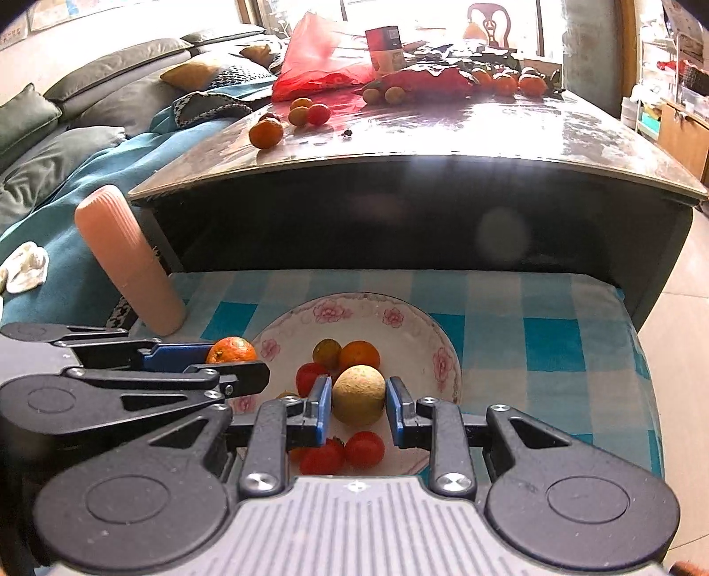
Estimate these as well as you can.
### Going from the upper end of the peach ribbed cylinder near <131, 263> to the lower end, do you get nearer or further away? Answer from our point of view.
further away

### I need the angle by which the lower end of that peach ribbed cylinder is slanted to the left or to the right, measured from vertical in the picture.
to the right by 34°

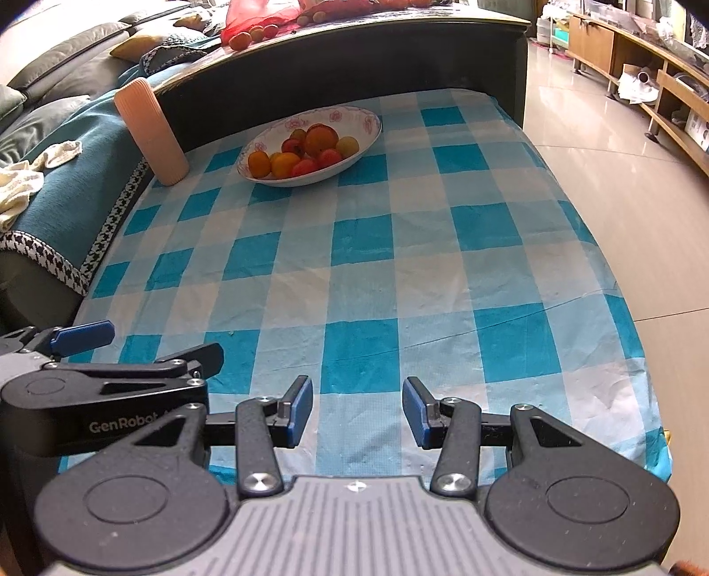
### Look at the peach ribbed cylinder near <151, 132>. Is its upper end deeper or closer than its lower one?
closer

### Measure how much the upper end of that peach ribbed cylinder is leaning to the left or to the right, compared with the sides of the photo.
to the left by 26°

